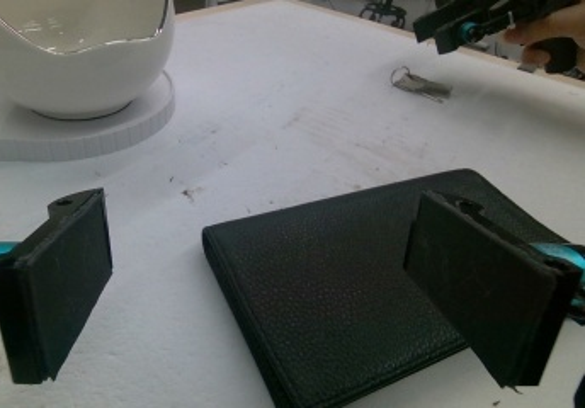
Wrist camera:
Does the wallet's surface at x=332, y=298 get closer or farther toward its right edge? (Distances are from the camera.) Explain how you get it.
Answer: Normal (right, down, forward): [0.21, -0.73, -0.65]
Result: Farther.
